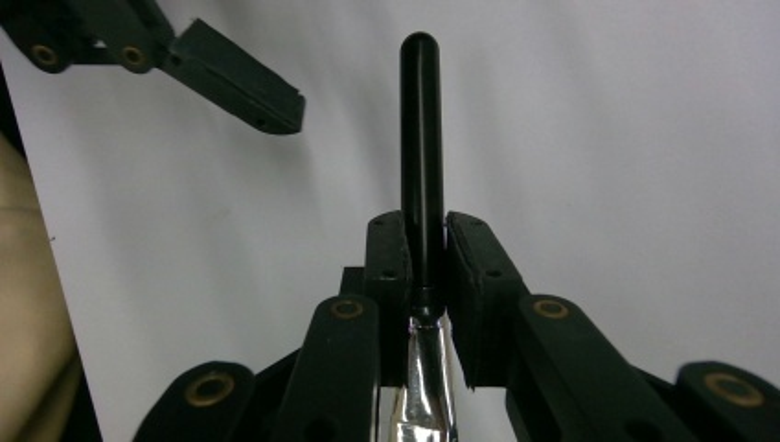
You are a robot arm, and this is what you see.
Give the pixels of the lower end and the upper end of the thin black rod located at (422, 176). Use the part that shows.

(426, 310) and (418, 33)

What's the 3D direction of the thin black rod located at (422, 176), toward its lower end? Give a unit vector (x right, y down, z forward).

(0.02, 1.00, -0.04)

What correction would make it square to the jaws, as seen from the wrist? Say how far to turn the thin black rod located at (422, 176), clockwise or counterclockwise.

turn it 2° CW

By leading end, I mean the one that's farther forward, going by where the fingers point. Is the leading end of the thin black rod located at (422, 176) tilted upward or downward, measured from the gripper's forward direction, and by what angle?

70° up

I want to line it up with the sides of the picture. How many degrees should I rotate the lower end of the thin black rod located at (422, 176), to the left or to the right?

turn it 2° left

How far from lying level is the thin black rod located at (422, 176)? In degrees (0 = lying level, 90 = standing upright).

4°

